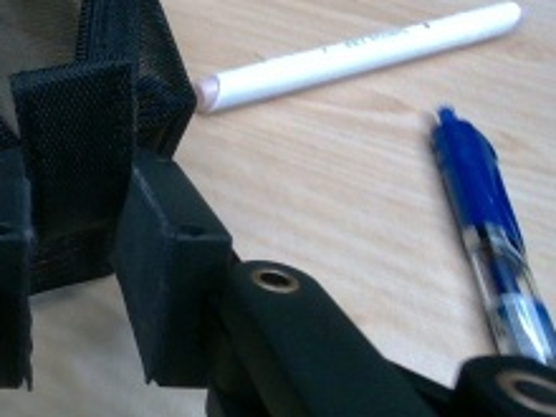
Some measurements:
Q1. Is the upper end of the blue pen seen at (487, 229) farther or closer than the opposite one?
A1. farther

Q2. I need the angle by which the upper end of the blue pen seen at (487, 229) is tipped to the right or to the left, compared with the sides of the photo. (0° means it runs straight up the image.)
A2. to the left by 18 degrees

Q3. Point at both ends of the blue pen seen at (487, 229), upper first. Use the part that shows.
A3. (448, 108) and (532, 365)

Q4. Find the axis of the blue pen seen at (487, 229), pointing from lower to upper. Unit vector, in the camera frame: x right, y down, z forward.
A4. (-0.02, -0.80, 0.60)

